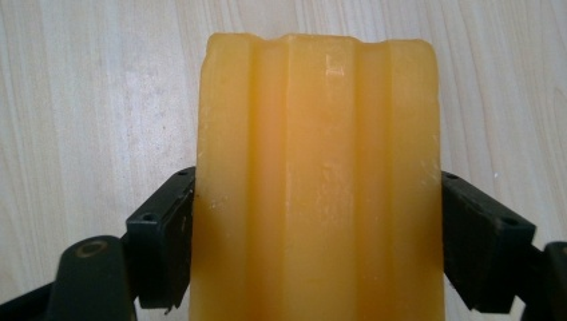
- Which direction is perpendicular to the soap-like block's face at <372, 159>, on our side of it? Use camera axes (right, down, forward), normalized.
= (0.00, -0.08, -1.00)
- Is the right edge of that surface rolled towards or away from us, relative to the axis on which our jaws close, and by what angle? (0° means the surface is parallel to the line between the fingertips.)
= 0°
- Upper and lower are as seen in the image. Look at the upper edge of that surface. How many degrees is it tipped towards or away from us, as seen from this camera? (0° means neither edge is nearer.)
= Away from us by 5°
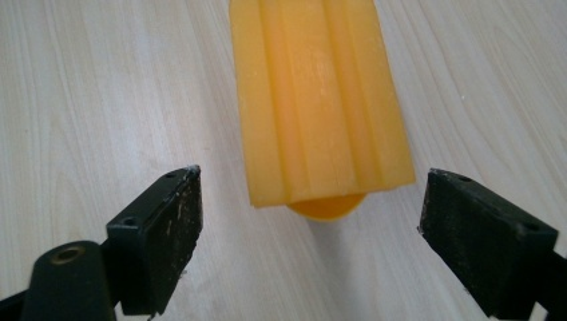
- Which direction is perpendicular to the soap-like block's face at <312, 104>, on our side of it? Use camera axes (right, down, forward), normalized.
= (0.00, -0.20, -0.98)
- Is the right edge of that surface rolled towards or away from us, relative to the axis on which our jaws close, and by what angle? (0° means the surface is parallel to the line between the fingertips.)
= Towards us by 1°
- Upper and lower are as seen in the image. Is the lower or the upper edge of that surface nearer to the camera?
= The lower edge
